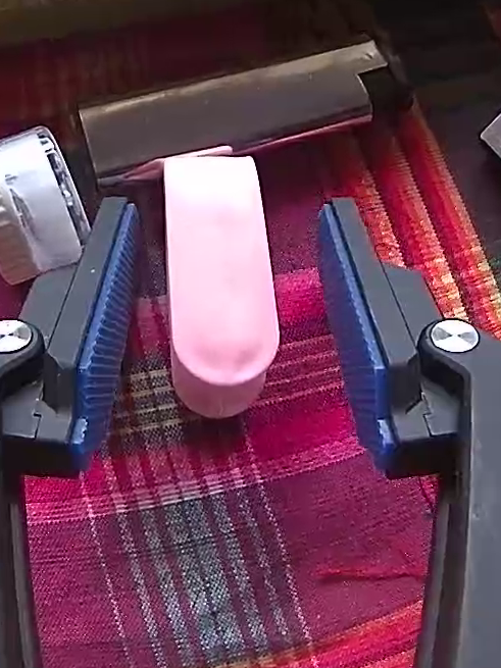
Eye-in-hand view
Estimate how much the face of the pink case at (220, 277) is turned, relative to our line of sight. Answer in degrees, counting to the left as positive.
-5
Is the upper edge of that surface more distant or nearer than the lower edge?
more distant
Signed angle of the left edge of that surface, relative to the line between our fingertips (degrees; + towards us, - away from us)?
4
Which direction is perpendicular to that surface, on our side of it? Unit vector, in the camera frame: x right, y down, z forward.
(0.12, -0.31, -0.94)
